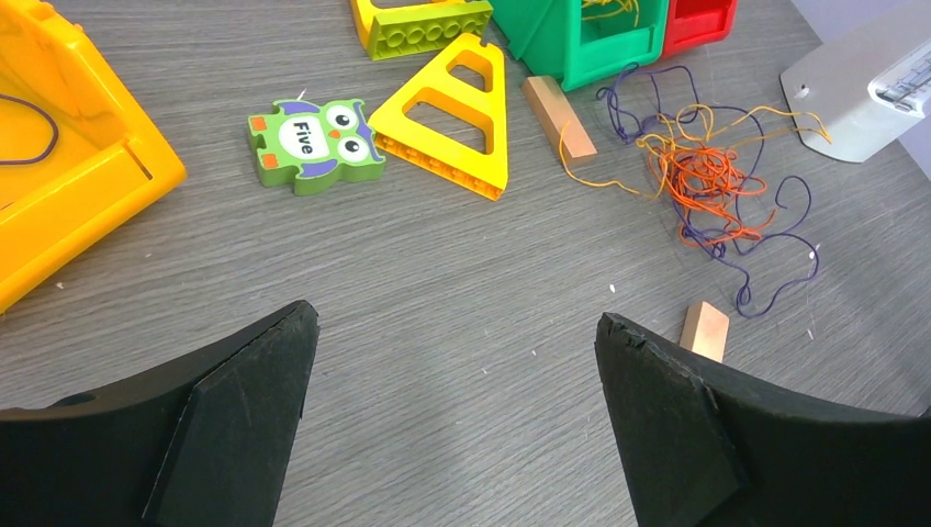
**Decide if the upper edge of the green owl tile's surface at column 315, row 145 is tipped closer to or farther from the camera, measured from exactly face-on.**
Farther.

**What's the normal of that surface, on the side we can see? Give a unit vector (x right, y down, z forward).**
(0.34, -0.39, -0.85)

